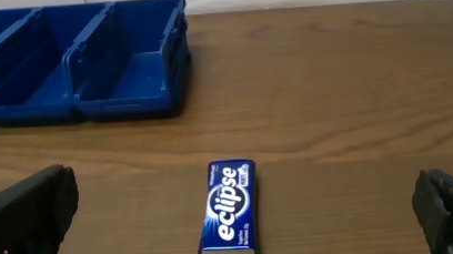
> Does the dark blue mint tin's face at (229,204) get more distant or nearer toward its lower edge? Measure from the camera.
Nearer.
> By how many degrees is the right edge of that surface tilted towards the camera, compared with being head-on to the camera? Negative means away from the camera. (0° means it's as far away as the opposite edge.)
3
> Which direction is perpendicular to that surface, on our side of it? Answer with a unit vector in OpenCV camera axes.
x=-0.05, y=-0.76, z=-0.65
